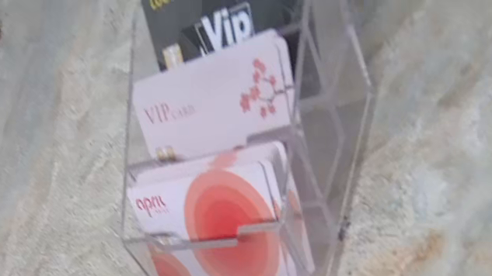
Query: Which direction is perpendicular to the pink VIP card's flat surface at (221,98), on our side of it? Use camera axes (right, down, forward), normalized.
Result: x=-0.60, y=0.02, z=-0.80
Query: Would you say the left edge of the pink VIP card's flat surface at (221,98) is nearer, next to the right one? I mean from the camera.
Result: Nope.
